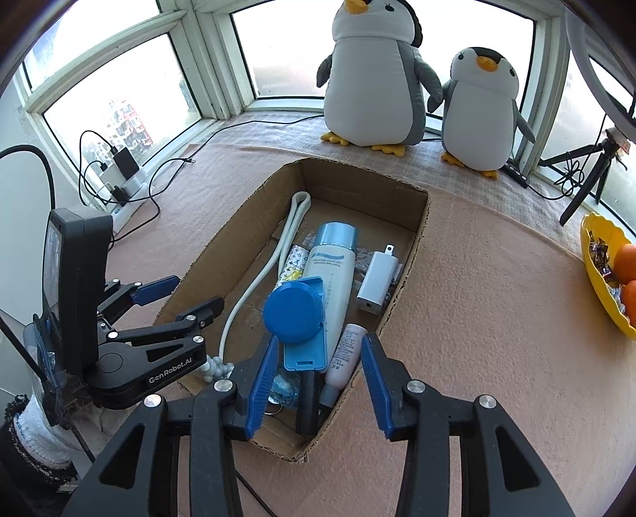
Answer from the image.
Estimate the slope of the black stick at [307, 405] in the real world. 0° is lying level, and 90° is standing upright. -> 2 deg.
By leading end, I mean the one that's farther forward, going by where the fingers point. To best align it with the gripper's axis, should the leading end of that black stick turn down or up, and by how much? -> Turn it down by 43 deg.
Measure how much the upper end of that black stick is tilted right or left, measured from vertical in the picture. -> Right by 2 deg.
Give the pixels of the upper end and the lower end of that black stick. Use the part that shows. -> [309, 370] and [306, 439]
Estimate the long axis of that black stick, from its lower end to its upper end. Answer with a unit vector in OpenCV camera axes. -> x=0.03, y=-0.81, z=0.59
